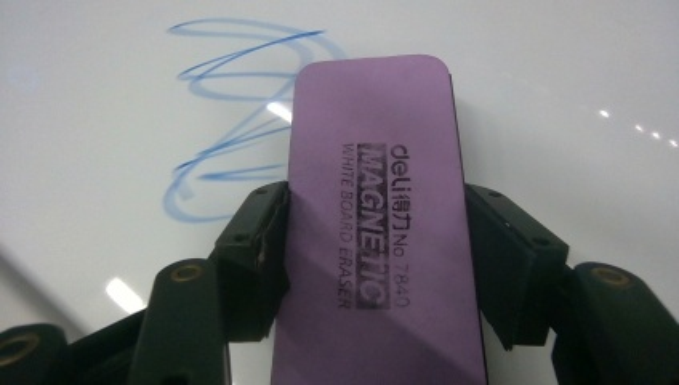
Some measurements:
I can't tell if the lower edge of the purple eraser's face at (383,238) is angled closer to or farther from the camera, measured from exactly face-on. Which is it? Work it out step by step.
Normal (right, down, forward): [-0.12, -0.32, -0.94]
Result: closer to the camera
